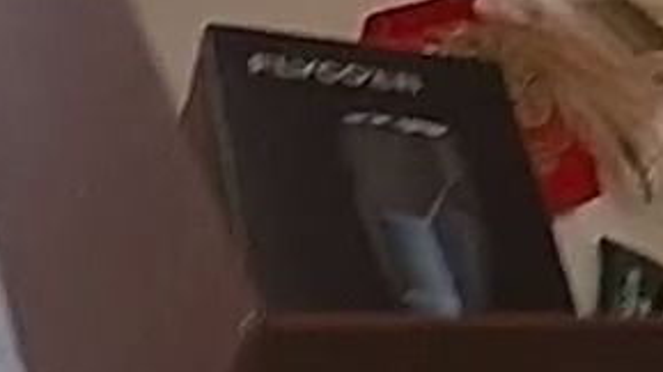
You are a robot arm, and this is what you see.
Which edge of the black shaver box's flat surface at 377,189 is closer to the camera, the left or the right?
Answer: Left
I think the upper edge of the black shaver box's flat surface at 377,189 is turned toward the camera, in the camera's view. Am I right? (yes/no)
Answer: No
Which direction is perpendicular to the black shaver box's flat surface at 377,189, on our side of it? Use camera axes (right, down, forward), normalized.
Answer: [0.27, -0.72, -0.64]
